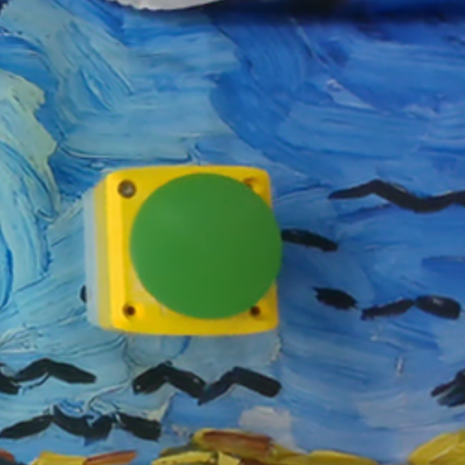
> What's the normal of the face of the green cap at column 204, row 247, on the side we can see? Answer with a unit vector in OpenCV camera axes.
x=0.28, y=-0.10, z=-0.96
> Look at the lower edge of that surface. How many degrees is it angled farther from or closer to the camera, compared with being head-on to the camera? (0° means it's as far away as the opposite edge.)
Closer to the camera by 5 deg.
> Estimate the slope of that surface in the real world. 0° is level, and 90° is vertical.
3 deg.
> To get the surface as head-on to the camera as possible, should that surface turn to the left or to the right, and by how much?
Turn it to the left by 15 deg.
